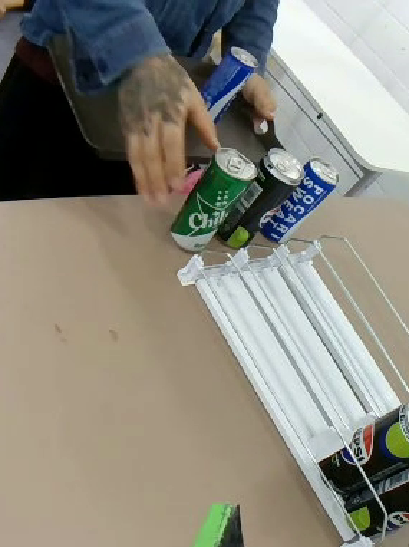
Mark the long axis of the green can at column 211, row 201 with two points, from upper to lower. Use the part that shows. column 243, row 155 and column 181, row 247
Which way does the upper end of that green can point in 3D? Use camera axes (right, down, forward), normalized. (0.44, -0.61, -0.66)
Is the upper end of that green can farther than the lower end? No
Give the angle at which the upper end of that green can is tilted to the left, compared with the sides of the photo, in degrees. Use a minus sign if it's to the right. -34
